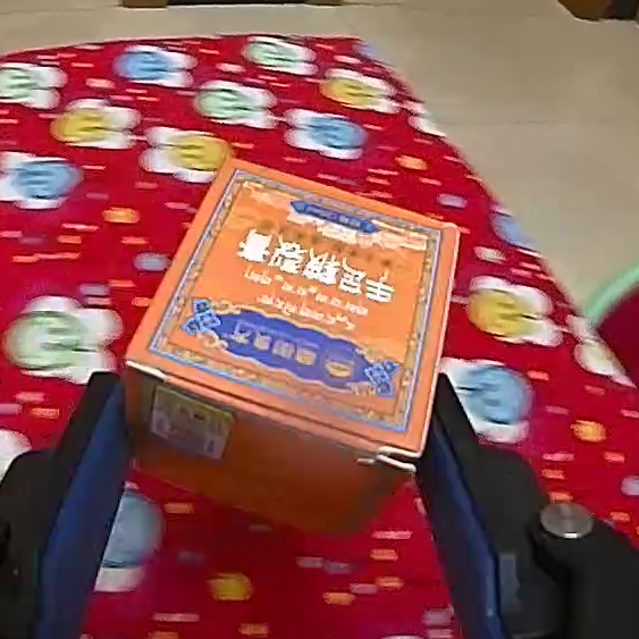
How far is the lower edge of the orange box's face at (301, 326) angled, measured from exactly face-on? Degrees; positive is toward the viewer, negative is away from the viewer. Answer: 31
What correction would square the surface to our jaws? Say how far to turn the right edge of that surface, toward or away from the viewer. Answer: Turn it toward the viewer by 6 degrees.
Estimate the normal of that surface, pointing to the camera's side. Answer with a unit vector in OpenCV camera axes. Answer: [0.16, -0.51, -0.84]
